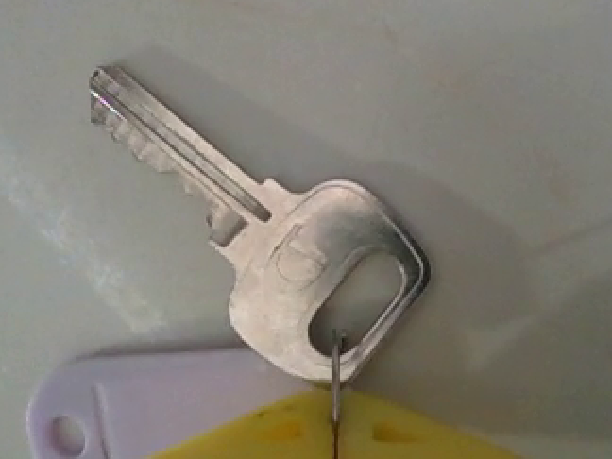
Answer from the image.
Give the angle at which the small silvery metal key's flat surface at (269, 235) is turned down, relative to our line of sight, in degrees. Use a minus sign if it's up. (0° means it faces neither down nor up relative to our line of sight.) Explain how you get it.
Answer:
Normal (right, down, forward): x=-0.23, y=0.12, z=-0.97
Result: 7
